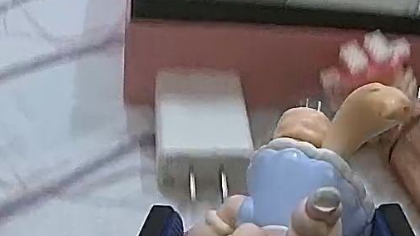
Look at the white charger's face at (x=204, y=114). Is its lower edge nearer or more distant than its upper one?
nearer
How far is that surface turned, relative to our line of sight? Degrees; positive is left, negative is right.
-8
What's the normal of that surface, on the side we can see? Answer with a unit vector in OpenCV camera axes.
(0.11, -0.69, -0.72)
